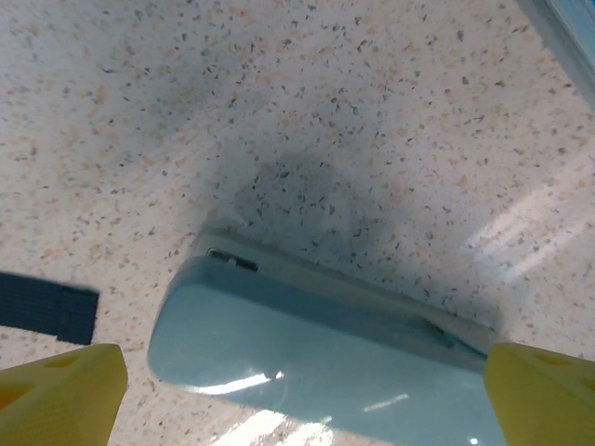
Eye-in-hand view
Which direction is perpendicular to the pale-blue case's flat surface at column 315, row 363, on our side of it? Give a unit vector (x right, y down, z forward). x=0.06, y=0.16, z=-0.98
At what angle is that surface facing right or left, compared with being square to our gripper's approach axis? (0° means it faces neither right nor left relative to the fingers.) 4 degrees right
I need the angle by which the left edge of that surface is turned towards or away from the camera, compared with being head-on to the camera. 7 degrees towards
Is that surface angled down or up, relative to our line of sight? down
